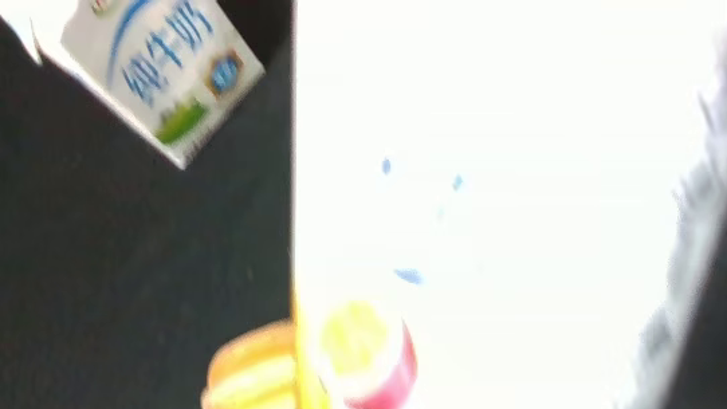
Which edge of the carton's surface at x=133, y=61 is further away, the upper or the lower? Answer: the lower edge
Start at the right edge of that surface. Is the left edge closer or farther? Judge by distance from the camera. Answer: closer
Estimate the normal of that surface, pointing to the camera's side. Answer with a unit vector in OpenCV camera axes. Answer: [0.77, 0.42, -0.48]
